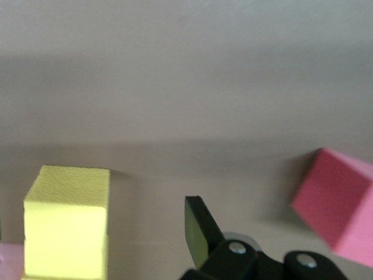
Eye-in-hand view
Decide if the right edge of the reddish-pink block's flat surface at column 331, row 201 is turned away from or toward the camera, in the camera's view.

Toward.

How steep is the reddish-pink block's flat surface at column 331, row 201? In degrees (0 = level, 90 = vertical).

90°.

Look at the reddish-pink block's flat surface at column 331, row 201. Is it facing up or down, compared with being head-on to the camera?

Up.

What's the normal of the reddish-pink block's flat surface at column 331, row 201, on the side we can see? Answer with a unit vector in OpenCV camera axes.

x=-0.91, y=-0.30, z=-0.29

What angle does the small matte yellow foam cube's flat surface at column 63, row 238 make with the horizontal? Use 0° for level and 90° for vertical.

1°.

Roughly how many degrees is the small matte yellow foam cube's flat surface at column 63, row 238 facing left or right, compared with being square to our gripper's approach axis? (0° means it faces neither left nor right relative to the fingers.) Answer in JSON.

{"direction": "left", "degrees": 2}

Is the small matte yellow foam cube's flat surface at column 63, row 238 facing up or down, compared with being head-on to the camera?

Down.

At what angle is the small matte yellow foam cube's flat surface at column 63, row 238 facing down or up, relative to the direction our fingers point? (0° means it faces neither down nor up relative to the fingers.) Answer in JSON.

{"direction": "down", "degrees": 5}

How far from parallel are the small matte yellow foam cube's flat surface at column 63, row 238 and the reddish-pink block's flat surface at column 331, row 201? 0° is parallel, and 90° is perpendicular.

89°.

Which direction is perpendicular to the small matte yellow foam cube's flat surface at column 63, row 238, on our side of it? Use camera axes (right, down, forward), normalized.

x=0.18, y=0.37, z=-0.91

